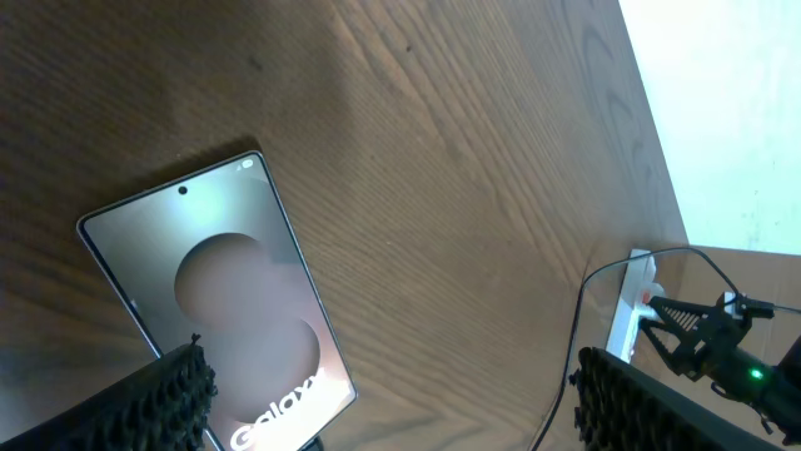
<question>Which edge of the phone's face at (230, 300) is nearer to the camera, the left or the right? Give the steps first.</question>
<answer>Normal (right, down, forward): x=0.69, y=0.12, z=-0.71
Result: The left edge.</answer>
